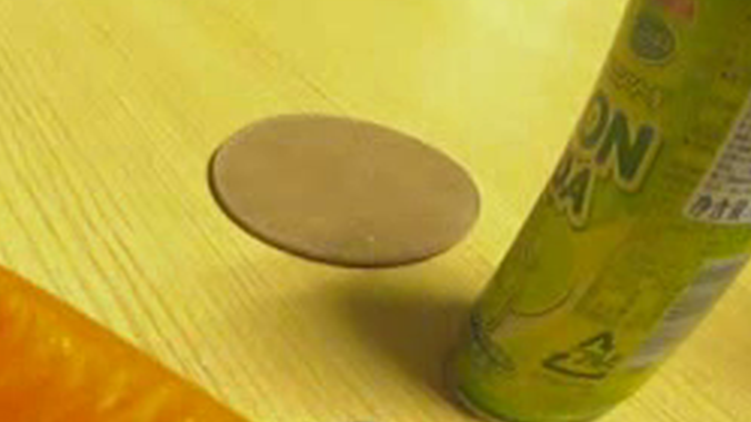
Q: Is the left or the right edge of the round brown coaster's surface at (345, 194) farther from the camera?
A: the right edge
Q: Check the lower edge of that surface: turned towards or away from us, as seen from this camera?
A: towards us
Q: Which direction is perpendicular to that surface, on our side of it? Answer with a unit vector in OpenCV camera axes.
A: (0.26, -0.82, -0.52)
